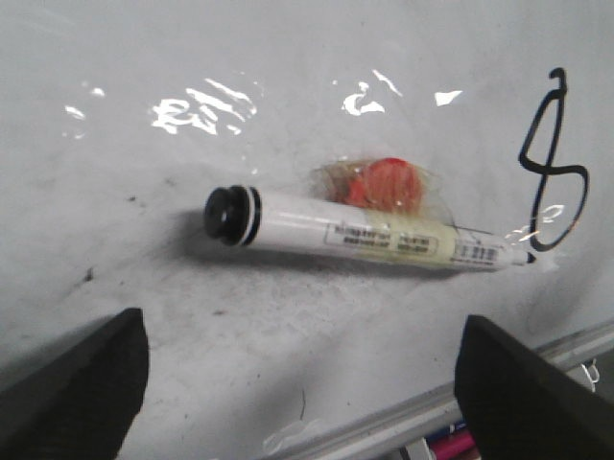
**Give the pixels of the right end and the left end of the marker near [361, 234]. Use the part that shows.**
[533, 260] and [204, 210]

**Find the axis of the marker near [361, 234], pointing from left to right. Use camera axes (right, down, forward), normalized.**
x=0.80, y=0.12, z=0.59

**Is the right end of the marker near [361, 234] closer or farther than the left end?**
Farther.

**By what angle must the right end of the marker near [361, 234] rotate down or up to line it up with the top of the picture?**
Turn it up by 9 deg.

